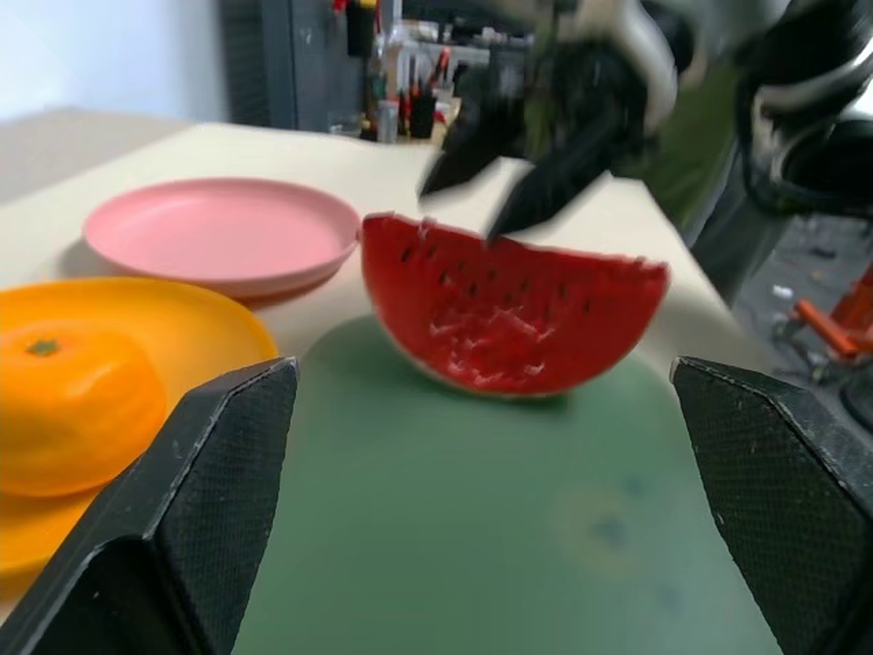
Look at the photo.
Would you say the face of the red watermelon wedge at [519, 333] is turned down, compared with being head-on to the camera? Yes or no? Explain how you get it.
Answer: Normal (right, down, forward): (-0.18, 0.19, -0.96)
Result: yes
